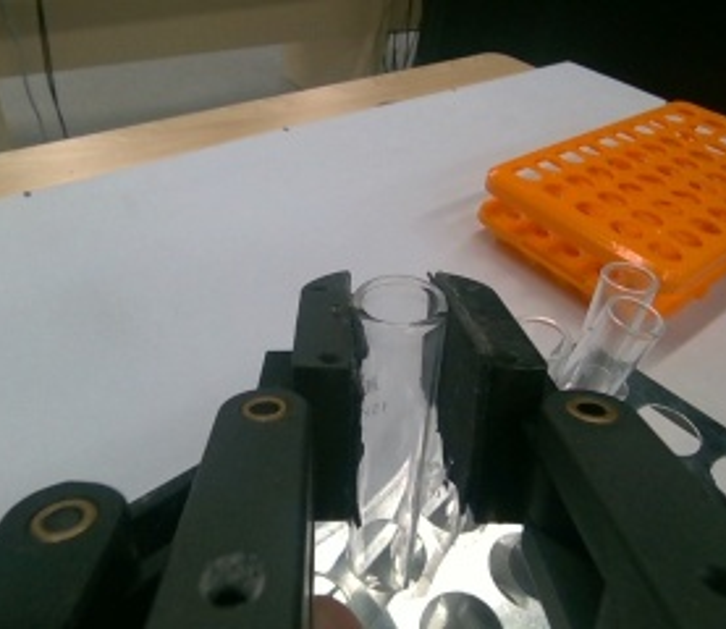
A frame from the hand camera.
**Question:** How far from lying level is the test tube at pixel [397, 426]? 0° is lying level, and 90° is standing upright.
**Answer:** 65 degrees

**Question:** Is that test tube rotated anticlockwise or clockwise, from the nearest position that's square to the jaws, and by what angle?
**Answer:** 2 degrees clockwise

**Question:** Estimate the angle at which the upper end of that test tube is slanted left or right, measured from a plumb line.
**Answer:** 10 degrees left

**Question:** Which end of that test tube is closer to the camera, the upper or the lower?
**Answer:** The upper end

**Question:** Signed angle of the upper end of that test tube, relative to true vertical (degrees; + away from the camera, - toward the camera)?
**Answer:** 23

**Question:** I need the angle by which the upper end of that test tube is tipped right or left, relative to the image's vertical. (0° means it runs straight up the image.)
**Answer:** 5 degrees right

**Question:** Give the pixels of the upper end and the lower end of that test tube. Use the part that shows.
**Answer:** [410, 276] and [383, 589]

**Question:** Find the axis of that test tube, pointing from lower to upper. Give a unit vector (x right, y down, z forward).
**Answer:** (0.06, -0.95, -0.30)

